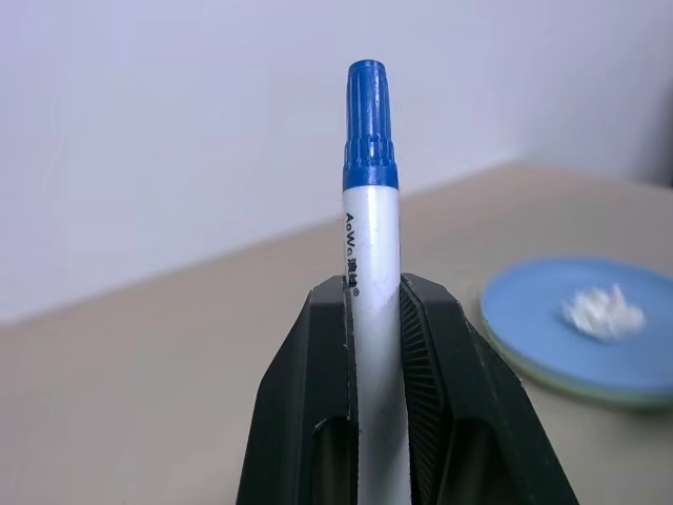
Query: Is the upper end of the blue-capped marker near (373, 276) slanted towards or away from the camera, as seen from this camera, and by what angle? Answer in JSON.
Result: {"direction": "away", "degrees": 13}
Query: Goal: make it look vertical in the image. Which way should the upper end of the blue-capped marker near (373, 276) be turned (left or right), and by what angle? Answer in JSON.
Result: {"turn": "right", "degrees": 3}
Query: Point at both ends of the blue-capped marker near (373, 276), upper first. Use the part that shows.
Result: (360, 60) and (386, 504)
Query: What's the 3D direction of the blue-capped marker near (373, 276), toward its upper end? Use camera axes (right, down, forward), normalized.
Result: [-0.04, -0.97, 0.23]
